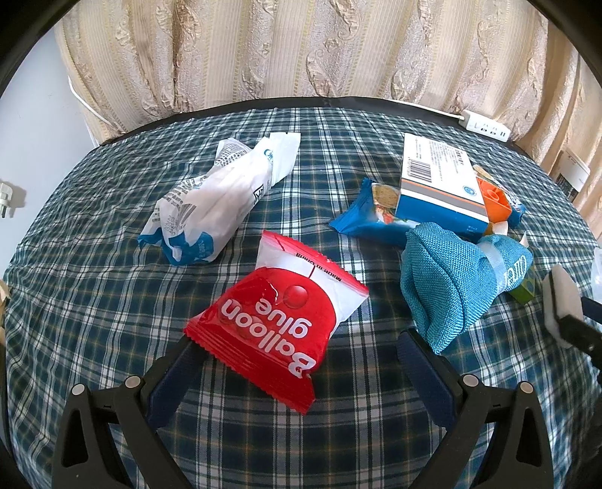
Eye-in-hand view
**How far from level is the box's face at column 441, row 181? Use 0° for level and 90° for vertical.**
5 degrees

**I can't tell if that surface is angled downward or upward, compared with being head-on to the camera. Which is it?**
up

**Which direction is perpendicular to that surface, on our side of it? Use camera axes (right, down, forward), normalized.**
[-0.08, -0.61, -0.79]

